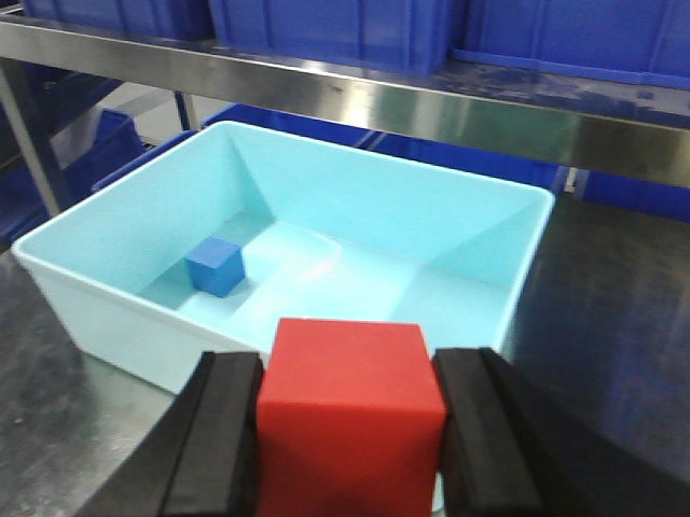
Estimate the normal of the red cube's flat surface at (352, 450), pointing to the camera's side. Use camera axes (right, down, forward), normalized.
x=0.00, y=0.39, z=-0.92

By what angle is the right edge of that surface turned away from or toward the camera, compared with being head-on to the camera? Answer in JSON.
{"direction": "away", "degrees": 1}

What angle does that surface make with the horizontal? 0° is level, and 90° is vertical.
74°

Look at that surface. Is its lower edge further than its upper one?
yes

